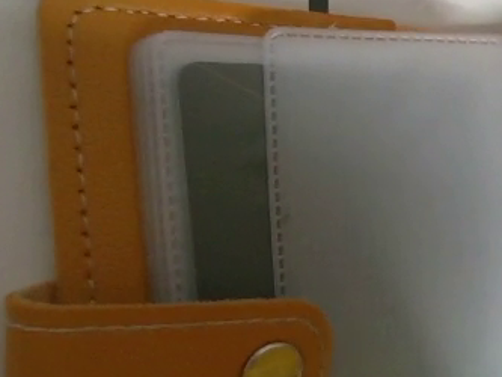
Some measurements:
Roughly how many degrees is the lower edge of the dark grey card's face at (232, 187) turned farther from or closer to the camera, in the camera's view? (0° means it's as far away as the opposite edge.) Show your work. Normal (right, down, forward): (0.22, -0.05, -0.98)
Result: 3° closer.
